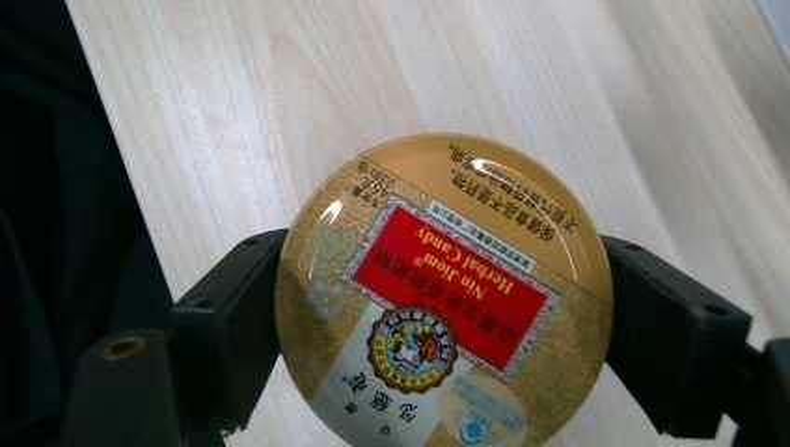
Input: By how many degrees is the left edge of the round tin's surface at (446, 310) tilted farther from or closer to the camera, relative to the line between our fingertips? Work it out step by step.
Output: Normal (right, down, forward): [-0.05, -0.04, -1.00]
Line between the fingertips: [1.00, 0.01, 0.01]
Result: 3 deg farther
